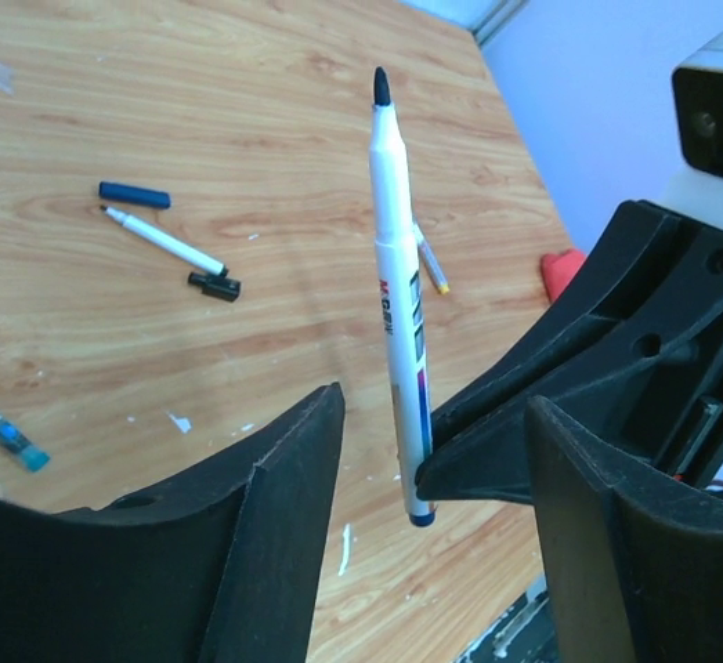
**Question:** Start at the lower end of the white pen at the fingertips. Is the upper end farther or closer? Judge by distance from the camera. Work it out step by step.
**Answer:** Ends: upper (381, 68); lower (420, 526)
Axis, lower to upper (right, down, forward): (-0.11, -0.87, -0.48)
Result: closer

